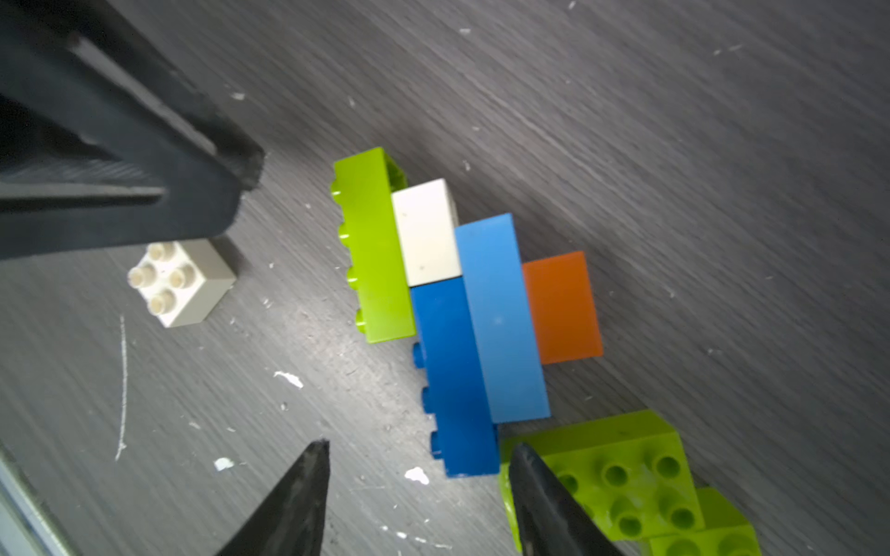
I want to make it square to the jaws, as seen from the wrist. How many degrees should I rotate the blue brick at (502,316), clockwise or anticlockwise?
turn it 16° clockwise
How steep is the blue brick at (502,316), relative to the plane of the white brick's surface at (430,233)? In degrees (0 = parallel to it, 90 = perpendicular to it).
1°
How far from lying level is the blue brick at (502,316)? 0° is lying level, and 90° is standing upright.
1°
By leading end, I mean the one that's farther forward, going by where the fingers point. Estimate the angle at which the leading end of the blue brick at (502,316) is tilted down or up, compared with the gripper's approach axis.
63° up
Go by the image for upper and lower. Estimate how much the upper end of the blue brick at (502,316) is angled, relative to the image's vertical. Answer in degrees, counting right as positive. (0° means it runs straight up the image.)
-13
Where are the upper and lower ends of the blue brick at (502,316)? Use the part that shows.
(480,220) and (525,420)
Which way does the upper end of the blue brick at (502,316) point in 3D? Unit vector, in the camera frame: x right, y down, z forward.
[-0.24, -0.97, 0.00]
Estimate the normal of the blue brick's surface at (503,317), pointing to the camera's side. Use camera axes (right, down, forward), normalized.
[-0.16, 0.03, -0.99]
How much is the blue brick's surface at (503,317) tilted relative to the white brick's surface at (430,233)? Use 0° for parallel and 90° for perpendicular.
1°
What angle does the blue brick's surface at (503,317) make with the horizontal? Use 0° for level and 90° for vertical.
1°
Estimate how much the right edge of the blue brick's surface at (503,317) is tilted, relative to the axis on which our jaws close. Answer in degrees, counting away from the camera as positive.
-11
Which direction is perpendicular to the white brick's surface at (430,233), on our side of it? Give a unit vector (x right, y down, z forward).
[-0.16, 0.01, -0.99]
